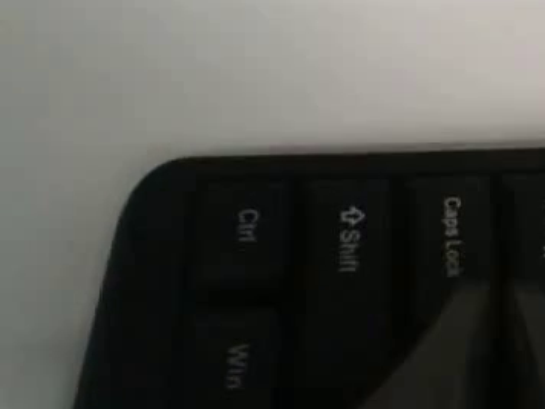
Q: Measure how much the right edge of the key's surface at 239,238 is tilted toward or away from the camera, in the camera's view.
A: 19 degrees toward.
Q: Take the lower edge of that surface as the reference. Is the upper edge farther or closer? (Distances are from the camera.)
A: Farther.
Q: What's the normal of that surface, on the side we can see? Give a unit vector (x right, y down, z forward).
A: x=-0.28, y=-0.38, z=-0.88
